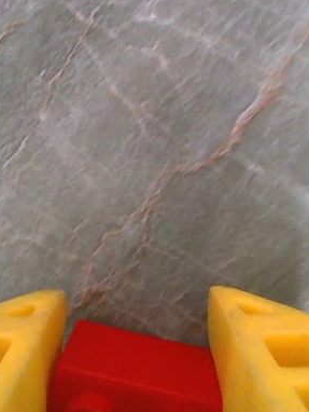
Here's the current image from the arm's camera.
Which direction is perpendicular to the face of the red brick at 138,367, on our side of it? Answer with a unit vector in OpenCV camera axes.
[0.18, -0.95, -0.24]

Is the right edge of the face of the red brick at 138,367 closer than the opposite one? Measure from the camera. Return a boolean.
false

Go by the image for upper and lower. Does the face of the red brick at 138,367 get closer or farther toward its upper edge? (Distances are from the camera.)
farther

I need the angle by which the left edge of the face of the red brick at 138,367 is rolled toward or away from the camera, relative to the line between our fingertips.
10 degrees toward the camera

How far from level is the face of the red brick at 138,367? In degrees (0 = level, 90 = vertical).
87 degrees

